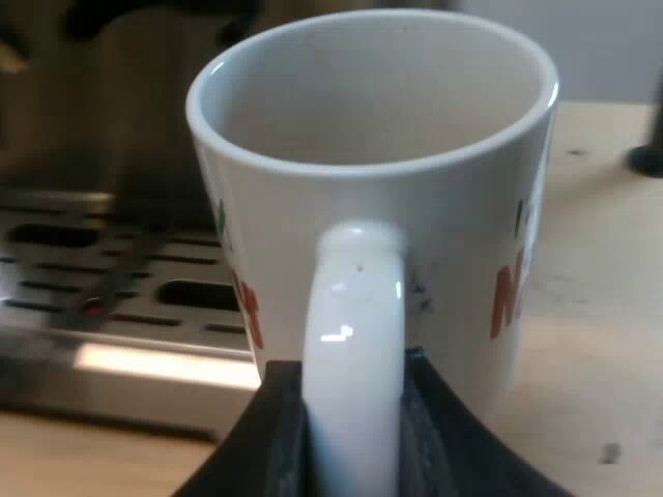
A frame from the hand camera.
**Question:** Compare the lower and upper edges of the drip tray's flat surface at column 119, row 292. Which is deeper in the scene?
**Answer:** upper

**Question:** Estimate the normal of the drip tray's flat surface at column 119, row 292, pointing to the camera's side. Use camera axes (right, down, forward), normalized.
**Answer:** x=-0.04, y=-0.79, z=-0.61

